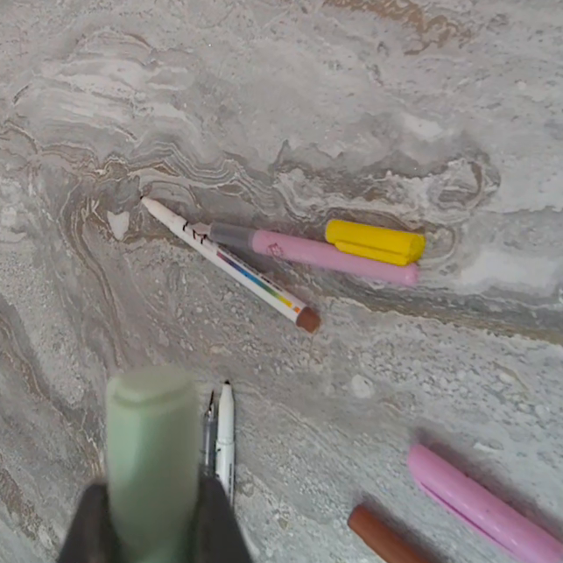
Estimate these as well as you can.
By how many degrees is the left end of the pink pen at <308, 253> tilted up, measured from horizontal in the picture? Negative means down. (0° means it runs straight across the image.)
14
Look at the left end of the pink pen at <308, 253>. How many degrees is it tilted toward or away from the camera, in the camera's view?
Away by 28°.
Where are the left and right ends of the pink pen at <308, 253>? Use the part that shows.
<209, 228> and <417, 280>
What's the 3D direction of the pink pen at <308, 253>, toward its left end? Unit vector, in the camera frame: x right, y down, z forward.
[-0.85, -0.22, 0.48]
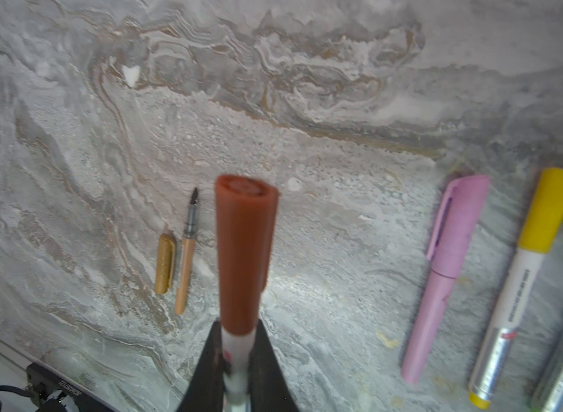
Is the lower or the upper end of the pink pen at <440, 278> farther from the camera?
Lower.
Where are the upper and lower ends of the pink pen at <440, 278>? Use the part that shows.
<471, 173> and <408, 383>
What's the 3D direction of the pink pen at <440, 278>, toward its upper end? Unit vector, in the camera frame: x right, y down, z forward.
[0.13, -0.97, -0.23]
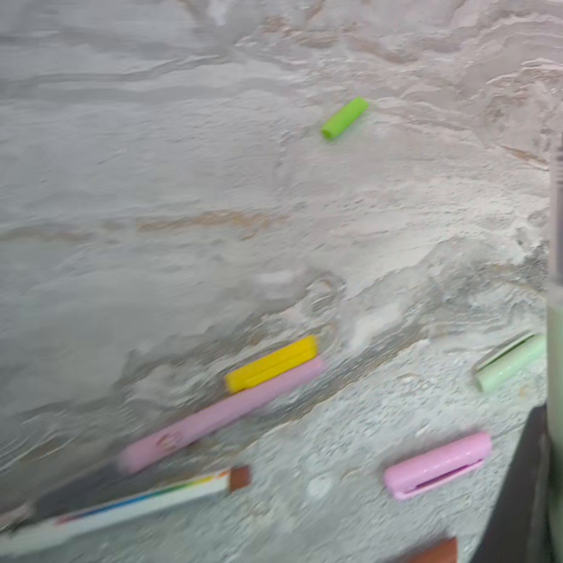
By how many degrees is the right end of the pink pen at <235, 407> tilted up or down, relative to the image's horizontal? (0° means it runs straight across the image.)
Up by 27°.
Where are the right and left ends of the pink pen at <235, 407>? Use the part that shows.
<324, 362> and <117, 466>
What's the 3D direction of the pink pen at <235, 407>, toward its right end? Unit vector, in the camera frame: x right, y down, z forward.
[0.94, -0.34, 0.04]
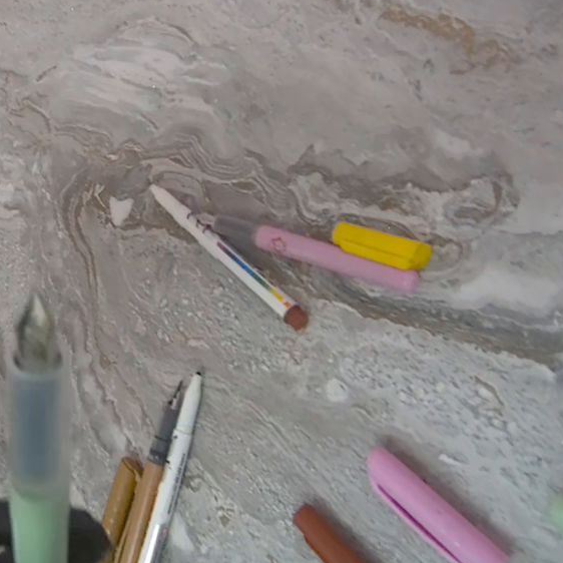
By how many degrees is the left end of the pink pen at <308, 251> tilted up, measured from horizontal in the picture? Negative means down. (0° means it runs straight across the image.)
17
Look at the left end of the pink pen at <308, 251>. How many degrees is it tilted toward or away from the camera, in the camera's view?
Away by 30°.
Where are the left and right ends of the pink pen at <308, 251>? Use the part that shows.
<209, 220> and <417, 285>
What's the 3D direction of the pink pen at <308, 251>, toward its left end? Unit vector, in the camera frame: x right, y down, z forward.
[-0.81, -0.28, 0.52]
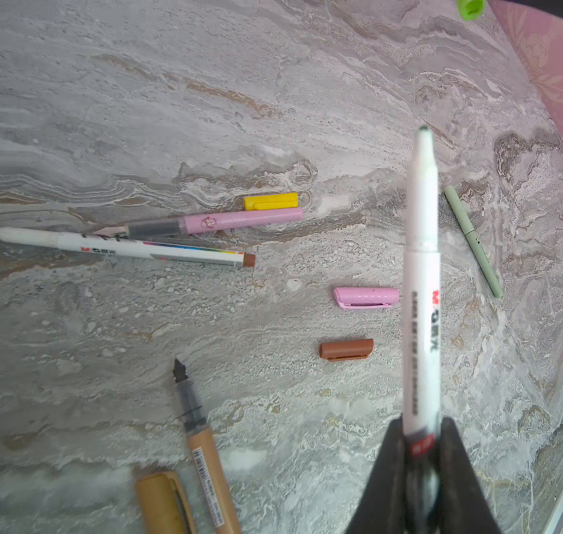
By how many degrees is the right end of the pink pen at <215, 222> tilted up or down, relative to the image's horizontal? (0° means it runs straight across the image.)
Up by 6°.
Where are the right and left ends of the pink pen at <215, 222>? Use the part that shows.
<303, 213> and <95, 234>
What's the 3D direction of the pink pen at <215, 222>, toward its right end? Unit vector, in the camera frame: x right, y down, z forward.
[0.96, -0.20, 0.20]
